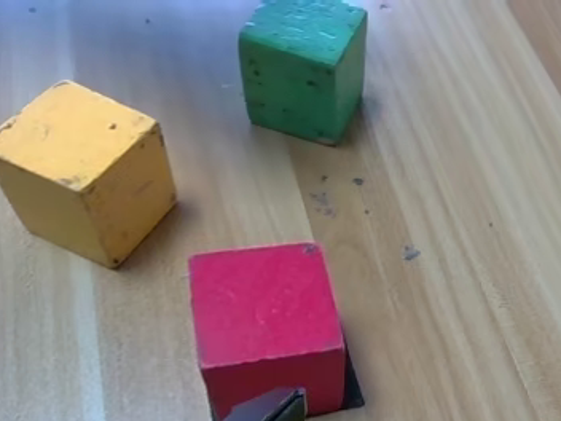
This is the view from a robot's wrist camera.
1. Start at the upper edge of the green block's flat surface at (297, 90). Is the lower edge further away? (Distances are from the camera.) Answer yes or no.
yes
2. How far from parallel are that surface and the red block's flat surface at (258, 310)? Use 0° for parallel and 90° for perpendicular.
89 degrees
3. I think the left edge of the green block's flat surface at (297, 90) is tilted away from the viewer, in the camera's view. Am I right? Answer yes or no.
yes
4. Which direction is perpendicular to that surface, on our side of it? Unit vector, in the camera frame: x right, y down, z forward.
(-0.37, 0.70, -0.61)
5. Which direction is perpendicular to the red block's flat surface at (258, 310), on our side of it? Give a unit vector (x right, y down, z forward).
(-0.06, -0.69, -0.72)
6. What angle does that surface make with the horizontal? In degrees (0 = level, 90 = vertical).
0 degrees
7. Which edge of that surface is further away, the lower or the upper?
upper
